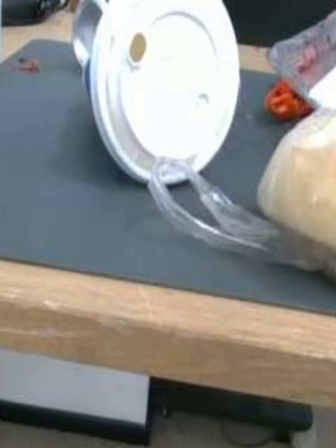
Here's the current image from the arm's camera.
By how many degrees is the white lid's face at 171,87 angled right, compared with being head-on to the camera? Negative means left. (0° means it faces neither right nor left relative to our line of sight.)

21

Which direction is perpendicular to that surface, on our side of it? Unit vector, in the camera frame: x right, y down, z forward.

x=0.35, y=0.12, z=-0.93

